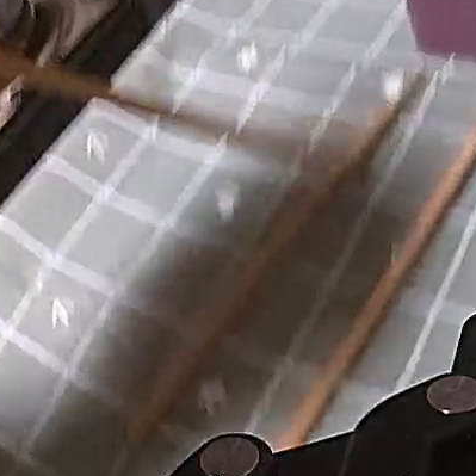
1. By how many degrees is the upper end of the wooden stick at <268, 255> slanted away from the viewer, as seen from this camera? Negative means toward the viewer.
18
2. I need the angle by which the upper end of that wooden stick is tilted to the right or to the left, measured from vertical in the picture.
39 deg to the right
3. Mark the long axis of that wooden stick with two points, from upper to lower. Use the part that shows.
<421, 74> and <126, 439>
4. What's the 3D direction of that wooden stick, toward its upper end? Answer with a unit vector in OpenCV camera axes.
x=0.64, y=-0.72, z=0.27
